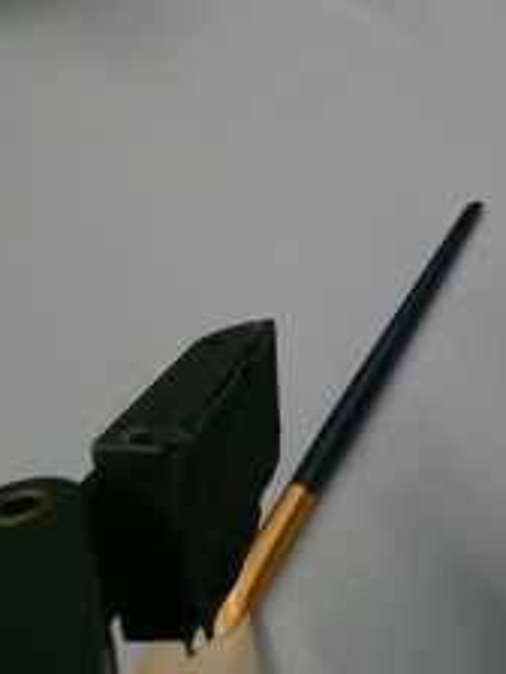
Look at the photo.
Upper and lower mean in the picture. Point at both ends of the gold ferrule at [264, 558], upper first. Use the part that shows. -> [302, 487] and [223, 635]
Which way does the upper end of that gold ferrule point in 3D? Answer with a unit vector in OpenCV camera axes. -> (0.50, -0.77, 0.39)
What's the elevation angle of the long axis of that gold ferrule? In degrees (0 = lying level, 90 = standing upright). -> 1°
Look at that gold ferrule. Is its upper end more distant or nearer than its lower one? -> more distant
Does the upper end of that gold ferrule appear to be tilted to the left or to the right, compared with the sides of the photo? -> to the right
